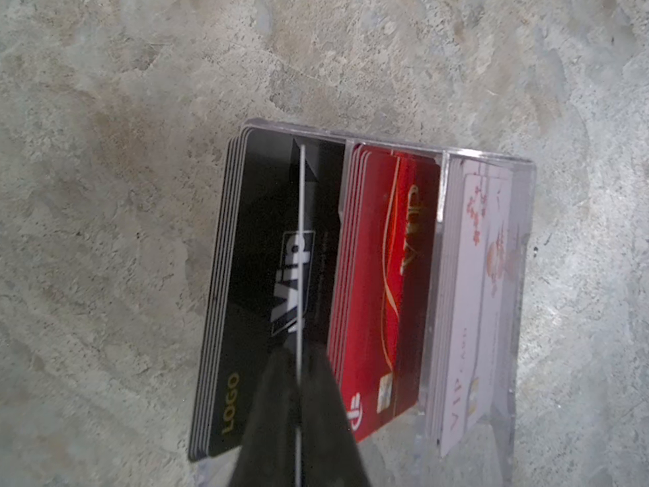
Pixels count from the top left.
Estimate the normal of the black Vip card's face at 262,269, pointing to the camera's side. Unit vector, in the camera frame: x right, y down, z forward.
x=0.71, y=0.22, z=-0.66
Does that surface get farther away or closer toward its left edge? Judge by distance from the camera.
closer
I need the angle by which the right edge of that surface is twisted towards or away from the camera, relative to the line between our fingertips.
41 degrees away from the camera
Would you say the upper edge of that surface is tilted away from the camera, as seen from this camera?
no
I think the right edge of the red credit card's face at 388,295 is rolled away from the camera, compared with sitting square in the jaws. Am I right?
yes
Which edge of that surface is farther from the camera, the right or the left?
the right edge
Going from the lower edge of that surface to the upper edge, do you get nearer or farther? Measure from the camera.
nearer
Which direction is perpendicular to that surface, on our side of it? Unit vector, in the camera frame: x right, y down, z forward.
x=0.77, y=0.21, z=-0.61
